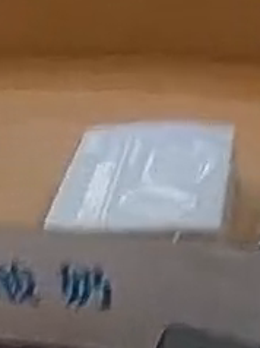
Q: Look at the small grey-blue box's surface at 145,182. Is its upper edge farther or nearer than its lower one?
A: Farther.
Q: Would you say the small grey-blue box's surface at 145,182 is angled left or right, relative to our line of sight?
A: Left.
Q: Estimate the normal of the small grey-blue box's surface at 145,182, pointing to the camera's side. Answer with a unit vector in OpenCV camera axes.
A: (-0.11, -0.88, -0.46)
